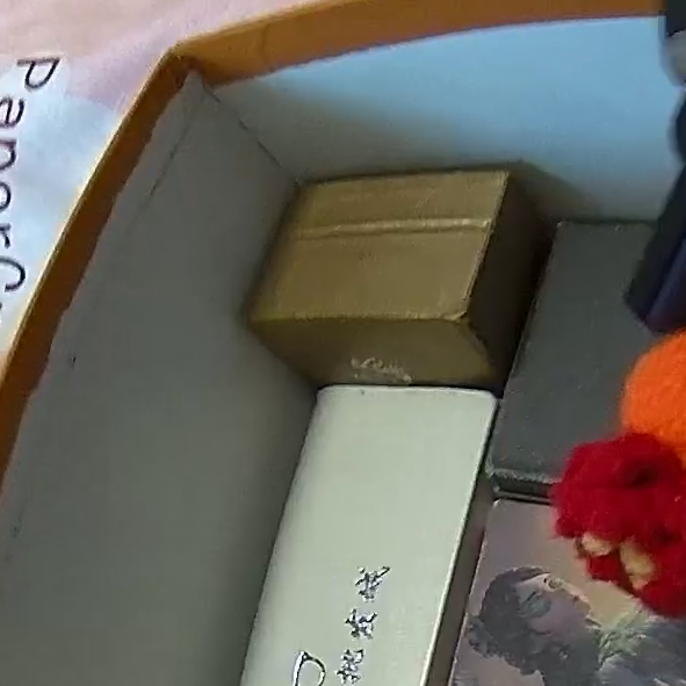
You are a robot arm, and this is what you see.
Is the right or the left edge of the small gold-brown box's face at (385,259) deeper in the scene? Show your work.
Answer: Normal (right, down, forward): (-0.50, -0.44, -0.74)
Result: left
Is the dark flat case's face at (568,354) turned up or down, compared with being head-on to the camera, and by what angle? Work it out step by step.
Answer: Normal (right, down, forward): (-0.50, -0.44, -0.75)
Result: up by 28°
